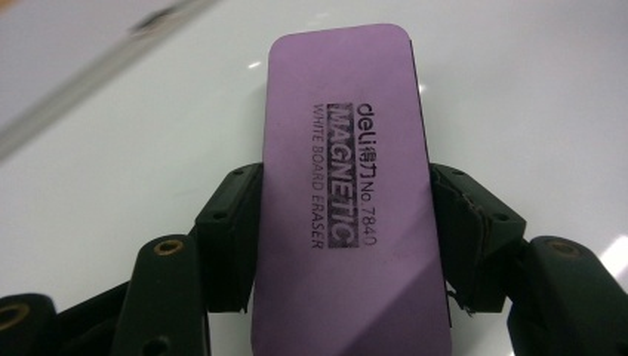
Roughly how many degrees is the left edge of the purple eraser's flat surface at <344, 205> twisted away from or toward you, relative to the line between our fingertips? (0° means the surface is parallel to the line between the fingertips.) 8 deg away
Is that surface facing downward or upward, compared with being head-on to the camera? Up
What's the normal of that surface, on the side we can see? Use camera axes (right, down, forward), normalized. (-0.14, -0.36, -0.92)
